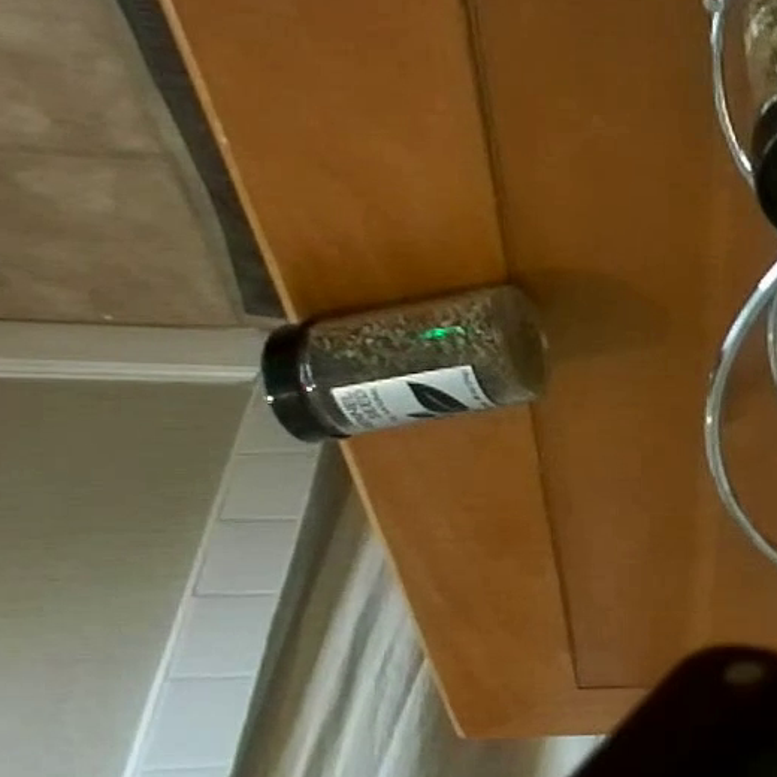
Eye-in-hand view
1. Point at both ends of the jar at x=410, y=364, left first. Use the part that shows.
x=266, y=398 and x=541, y=332
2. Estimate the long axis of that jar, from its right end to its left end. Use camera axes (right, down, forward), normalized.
x=-0.88, y=0.24, z=0.40
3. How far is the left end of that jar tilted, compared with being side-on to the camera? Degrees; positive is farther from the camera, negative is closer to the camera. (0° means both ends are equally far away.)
23
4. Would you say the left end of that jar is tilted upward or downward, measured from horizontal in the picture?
down
